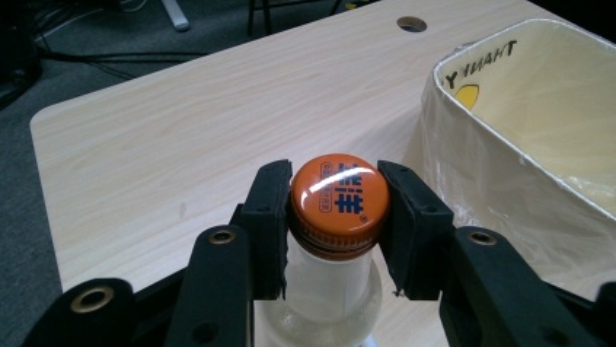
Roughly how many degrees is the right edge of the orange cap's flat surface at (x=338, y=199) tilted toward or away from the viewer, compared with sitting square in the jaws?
0 degrees
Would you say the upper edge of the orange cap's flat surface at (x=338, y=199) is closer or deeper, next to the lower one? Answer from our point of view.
deeper
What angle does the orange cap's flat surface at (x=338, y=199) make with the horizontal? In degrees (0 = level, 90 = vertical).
3 degrees
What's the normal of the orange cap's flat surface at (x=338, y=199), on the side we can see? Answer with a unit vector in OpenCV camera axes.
x=0.01, y=-0.61, z=-0.79
